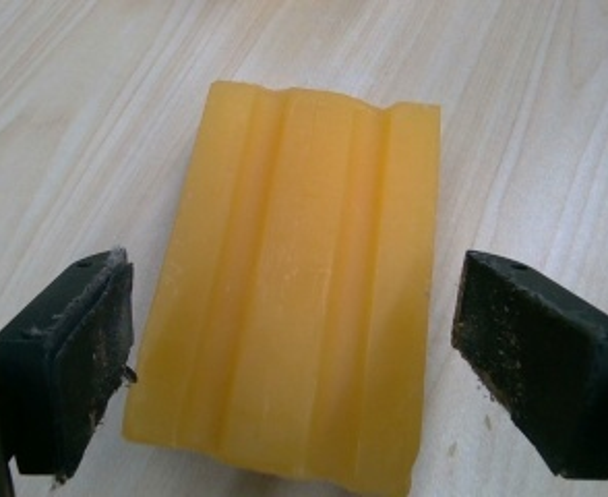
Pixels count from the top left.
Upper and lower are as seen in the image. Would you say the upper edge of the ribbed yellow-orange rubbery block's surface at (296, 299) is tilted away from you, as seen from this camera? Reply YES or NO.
YES

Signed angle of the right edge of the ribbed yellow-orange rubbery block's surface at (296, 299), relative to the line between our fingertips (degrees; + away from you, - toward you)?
-4

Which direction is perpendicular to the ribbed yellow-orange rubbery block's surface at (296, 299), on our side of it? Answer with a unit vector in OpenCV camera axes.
x=0.03, y=-0.34, z=-0.94

